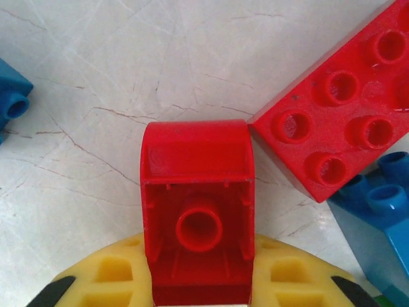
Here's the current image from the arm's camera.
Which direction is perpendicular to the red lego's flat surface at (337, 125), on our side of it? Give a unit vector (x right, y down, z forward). (-0.04, 0.07, -1.00)
